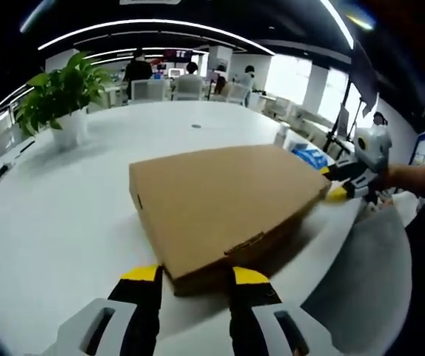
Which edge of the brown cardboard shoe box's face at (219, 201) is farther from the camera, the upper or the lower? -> upper
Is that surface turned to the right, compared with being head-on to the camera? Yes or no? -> yes
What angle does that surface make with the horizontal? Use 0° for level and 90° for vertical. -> 2 deg
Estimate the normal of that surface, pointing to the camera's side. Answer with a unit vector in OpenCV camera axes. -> (0.15, -0.80, -0.58)
